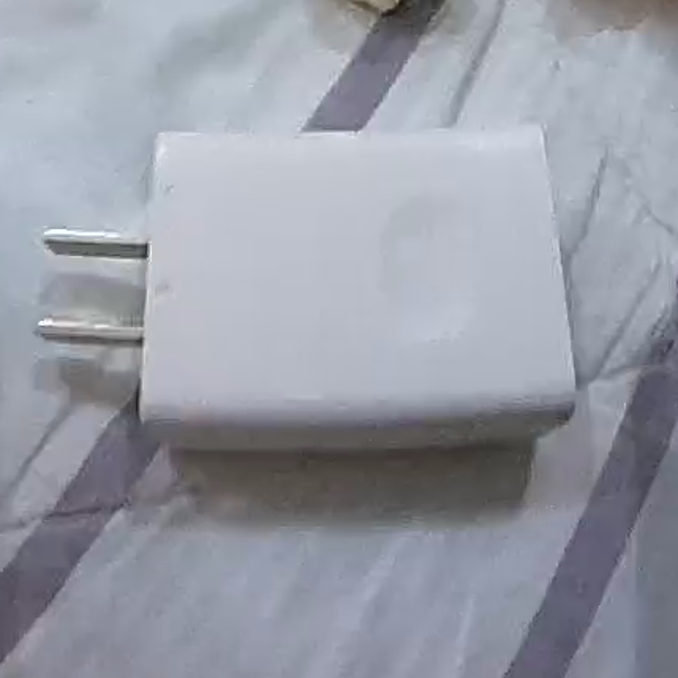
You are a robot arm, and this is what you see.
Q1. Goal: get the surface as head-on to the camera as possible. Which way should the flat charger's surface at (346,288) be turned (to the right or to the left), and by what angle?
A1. turn it left by 3°

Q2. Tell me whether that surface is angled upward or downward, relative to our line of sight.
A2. up

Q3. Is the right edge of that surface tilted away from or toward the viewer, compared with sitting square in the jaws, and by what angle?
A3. 0°

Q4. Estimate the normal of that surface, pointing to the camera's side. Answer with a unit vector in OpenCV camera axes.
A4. [0.05, -0.23, -0.97]

